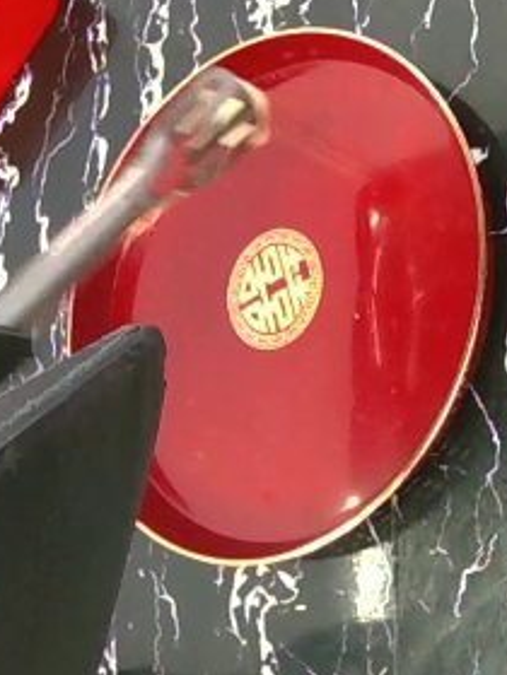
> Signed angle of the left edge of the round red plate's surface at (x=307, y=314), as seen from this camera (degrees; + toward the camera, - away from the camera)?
-40
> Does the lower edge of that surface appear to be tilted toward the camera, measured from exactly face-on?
Yes.
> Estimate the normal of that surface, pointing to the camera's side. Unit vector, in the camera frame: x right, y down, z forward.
(-0.68, -0.14, -0.72)
